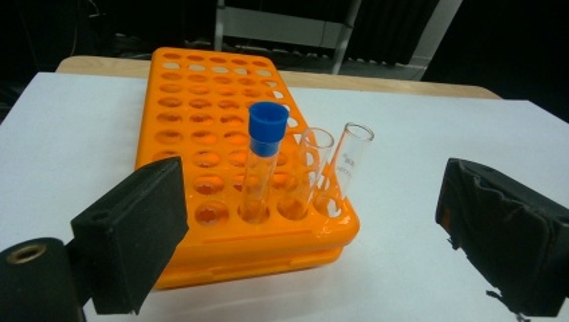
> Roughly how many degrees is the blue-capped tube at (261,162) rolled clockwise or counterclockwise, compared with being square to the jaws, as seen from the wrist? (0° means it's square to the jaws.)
Clockwise by 12 deg
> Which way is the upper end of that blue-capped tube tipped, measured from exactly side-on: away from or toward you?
Toward me
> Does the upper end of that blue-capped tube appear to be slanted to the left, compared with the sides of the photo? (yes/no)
No
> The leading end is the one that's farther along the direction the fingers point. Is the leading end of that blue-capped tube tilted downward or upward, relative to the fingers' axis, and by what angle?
Downward by 65 deg
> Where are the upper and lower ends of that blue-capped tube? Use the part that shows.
(272,102) and (250,222)
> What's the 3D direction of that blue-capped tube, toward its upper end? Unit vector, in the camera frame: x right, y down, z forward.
[0.18, -0.72, -0.66]
